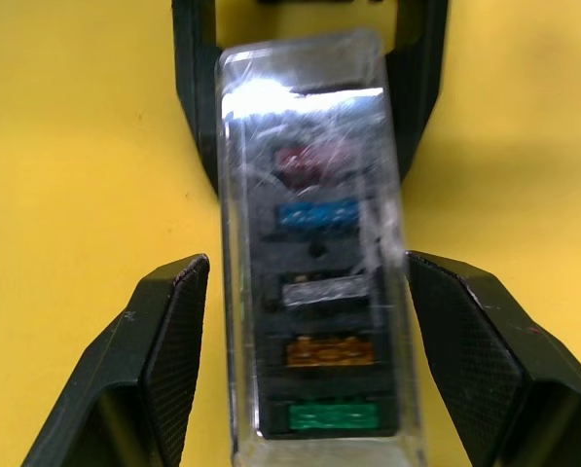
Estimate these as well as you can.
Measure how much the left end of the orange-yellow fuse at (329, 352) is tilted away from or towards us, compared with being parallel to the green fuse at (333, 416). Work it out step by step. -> Ends: left (287, 354); right (373, 351)
Axis, right to left (right, down, forward): x=-1.00, y=0.06, z=0.06
Other ends: left (289, 417); right (378, 416)
Other axis, right to left: x=-1.00, y=0.04, z=0.03
Result: Away from us by 2 deg.
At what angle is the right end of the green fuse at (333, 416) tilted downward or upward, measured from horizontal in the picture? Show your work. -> Ends: right (378, 416); left (289, 417)
Result: Upward by 1 deg.
